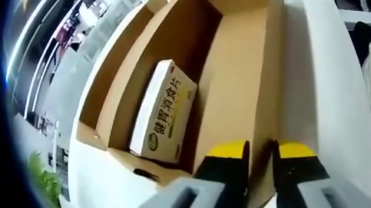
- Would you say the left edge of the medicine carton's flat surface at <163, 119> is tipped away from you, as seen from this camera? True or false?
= false
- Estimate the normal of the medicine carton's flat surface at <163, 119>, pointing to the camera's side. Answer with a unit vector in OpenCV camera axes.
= x=0.75, y=0.03, z=-0.66
